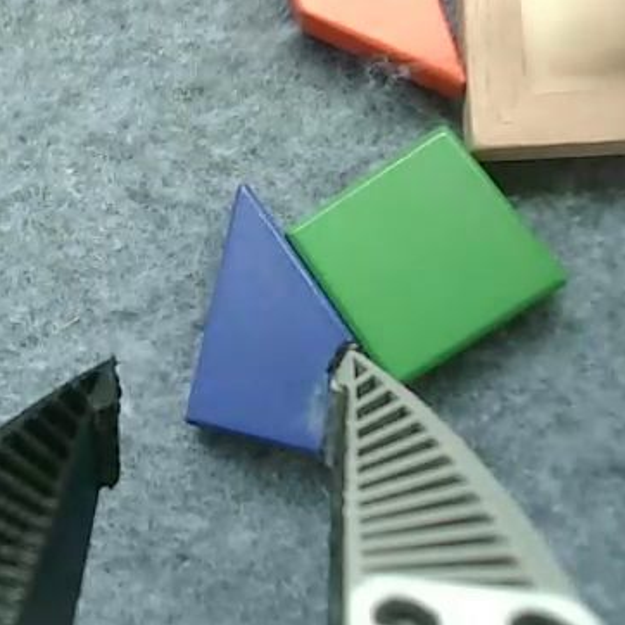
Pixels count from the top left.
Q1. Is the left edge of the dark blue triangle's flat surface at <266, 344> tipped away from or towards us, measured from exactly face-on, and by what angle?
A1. 8 degrees away

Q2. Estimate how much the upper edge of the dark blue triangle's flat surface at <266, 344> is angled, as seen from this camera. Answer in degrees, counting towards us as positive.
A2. -4

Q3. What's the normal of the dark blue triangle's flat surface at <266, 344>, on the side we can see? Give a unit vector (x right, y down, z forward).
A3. x=-0.08, y=-0.11, z=-0.99

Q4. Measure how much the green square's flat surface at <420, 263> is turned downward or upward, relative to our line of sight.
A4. 11 degrees up

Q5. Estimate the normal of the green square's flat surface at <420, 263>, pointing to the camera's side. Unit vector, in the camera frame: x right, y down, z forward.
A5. x=-0.03, y=-0.12, z=-0.99

